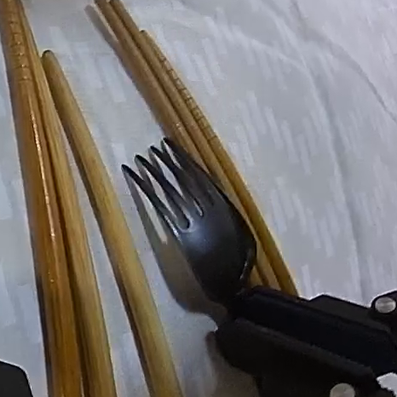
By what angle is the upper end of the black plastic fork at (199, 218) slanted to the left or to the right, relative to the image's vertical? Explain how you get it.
Ends: upper (150, 145); lower (244, 293)
Result: Left by 32 degrees
